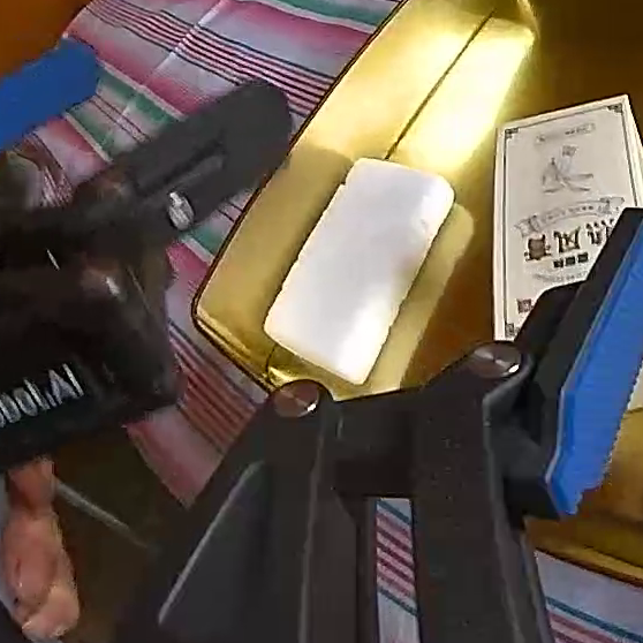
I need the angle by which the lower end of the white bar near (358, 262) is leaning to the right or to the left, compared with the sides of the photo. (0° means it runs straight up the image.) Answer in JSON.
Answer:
{"direction": "left", "degrees": 26}
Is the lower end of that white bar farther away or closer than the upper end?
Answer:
Closer
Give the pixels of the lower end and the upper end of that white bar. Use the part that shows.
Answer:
(308, 370) and (414, 156)
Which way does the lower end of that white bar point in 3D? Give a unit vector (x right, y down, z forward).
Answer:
[-0.47, 0.87, -0.14]
